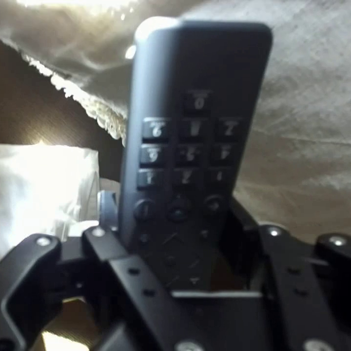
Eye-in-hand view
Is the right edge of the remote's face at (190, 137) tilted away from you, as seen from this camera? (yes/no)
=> yes
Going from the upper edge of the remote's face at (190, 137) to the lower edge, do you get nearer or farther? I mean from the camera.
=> farther
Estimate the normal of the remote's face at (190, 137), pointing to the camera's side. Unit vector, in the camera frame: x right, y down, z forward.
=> [0.24, 0.46, -0.85]
